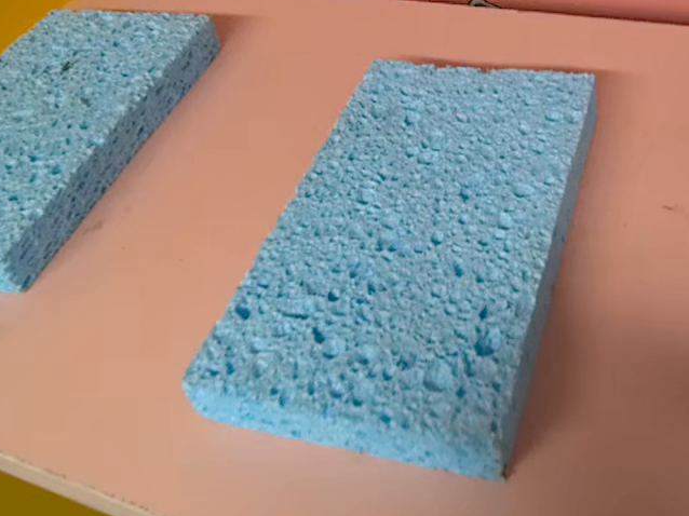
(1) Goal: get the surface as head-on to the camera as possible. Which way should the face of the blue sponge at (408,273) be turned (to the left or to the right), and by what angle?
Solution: turn it right by 15°
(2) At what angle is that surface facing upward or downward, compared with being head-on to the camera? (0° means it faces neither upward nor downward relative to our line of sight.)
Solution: up by 41°
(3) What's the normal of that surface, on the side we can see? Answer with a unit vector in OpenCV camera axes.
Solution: (-0.25, -0.66, -0.71)
